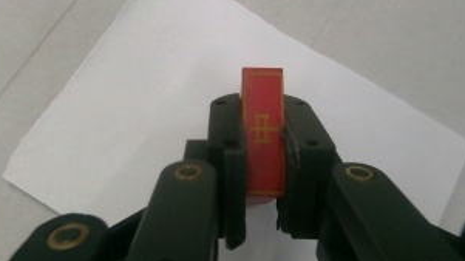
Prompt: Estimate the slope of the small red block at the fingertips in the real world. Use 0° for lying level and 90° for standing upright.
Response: 4°.

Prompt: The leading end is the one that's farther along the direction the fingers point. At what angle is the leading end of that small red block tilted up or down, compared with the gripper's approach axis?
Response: 65° up.

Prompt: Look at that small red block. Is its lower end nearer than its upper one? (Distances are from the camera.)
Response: Yes.

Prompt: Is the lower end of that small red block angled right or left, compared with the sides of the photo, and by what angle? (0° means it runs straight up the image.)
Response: 4° right.

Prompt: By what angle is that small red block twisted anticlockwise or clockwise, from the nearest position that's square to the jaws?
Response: 3° anticlockwise.

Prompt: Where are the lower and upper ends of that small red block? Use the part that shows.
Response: (267,198) and (259,66)

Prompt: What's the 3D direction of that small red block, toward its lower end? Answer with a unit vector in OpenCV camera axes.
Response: (0.05, 0.98, -0.21)

